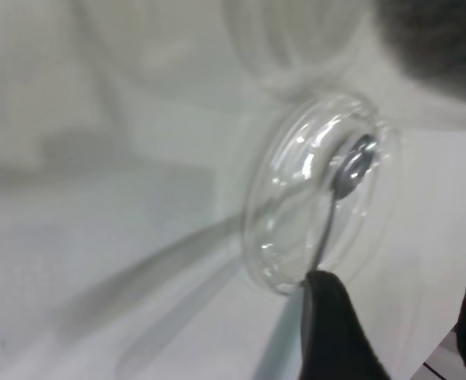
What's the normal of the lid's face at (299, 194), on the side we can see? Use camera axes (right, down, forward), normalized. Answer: (0.74, 0.28, -0.61)
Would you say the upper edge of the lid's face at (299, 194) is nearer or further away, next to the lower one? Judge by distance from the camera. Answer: nearer
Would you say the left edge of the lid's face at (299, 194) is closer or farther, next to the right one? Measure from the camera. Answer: closer
